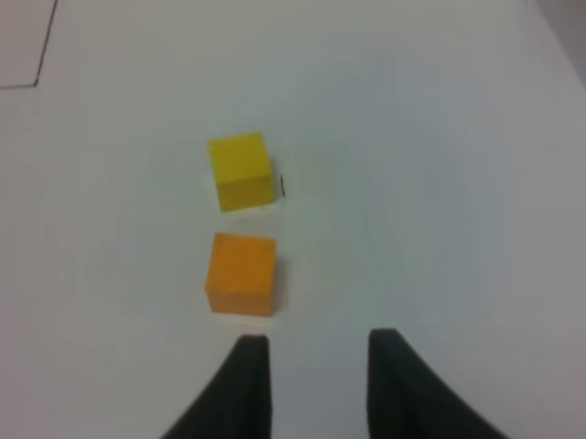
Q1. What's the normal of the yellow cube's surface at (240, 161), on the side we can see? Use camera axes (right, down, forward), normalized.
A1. (0.02, -0.55, -0.83)

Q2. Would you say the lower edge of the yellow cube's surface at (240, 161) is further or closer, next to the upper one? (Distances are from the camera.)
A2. closer

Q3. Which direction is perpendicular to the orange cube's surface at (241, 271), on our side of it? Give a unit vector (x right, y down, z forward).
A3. (0.05, -0.56, -0.83)

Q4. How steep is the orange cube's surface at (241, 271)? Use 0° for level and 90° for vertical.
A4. 1 degree

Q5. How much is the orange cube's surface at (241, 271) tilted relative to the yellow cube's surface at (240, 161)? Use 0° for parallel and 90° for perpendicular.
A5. 1 degree

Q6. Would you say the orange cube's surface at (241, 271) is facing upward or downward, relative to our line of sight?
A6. upward

